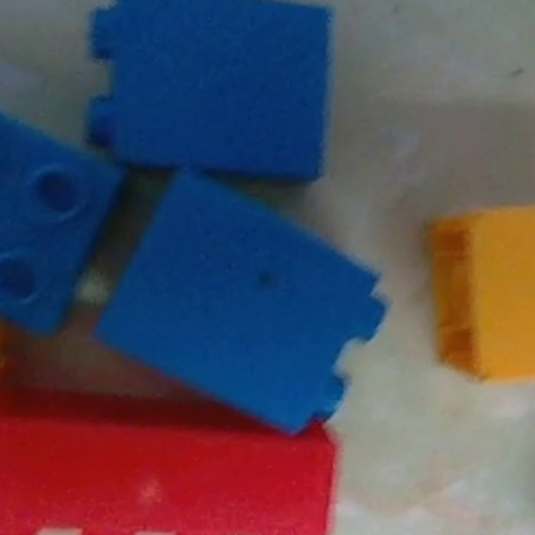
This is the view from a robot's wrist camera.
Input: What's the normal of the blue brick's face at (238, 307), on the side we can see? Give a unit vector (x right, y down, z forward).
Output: x=0.06, y=0.01, z=-1.00
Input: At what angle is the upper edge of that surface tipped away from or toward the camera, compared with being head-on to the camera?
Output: 3 degrees toward.
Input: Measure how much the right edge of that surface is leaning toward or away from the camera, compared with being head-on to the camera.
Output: 2 degrees away.
